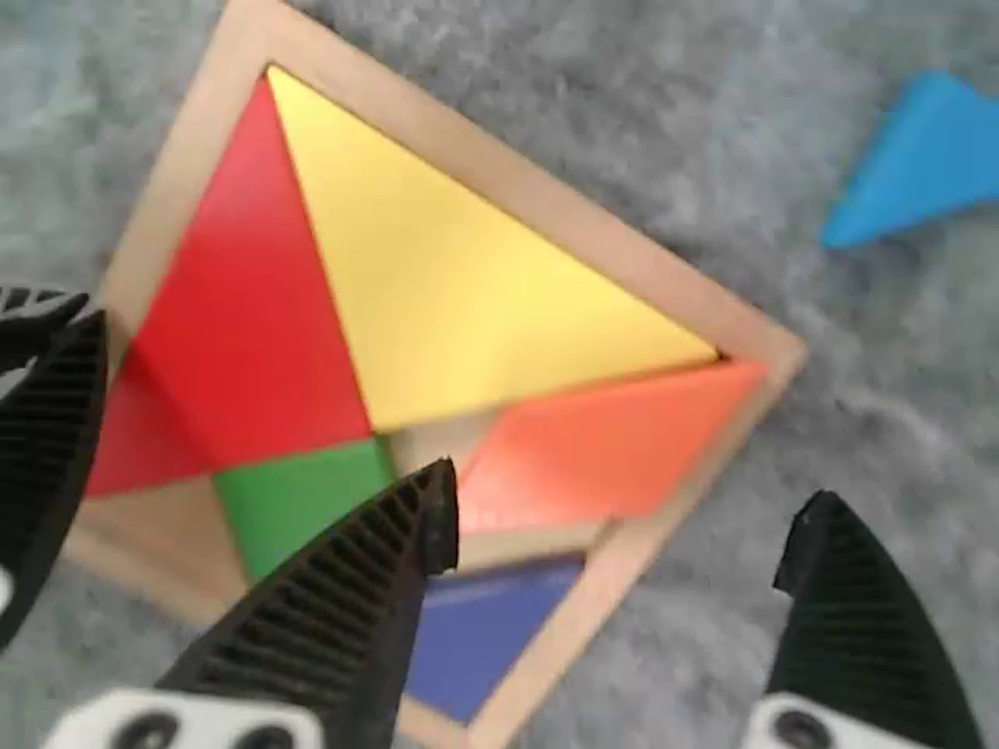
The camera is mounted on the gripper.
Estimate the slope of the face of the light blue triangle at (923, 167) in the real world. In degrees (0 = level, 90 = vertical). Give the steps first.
Normal (right, down, forward): x=-0.05, y=0.28, z=-0.96
Up: x=-0.05, y=0.26, z=-0.96
Result: 1°
